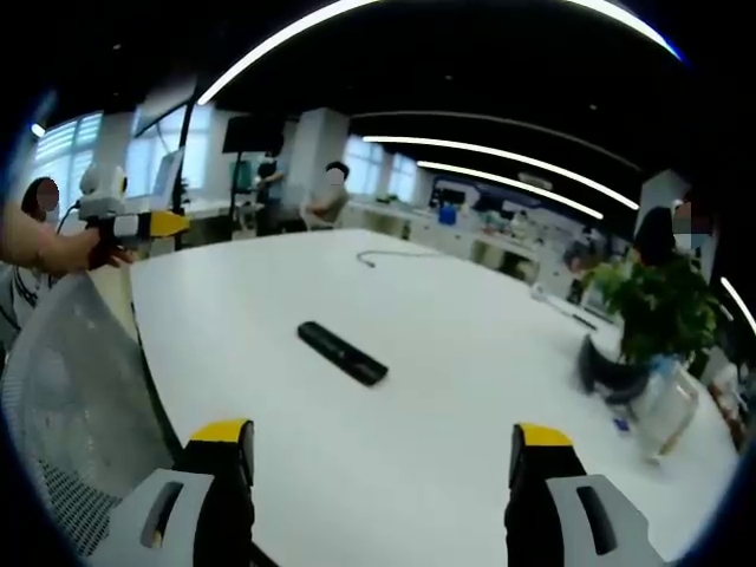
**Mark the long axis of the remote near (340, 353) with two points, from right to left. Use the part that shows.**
(382, 380) and (299, 325)

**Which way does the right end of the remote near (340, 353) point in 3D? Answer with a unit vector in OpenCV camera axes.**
x=0.79, y=0.33, z=-0.51

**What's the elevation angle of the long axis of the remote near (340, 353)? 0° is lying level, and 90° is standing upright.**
0°.

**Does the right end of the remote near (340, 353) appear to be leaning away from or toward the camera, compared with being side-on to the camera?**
Toward.

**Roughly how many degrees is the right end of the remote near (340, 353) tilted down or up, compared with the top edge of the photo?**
34° down.

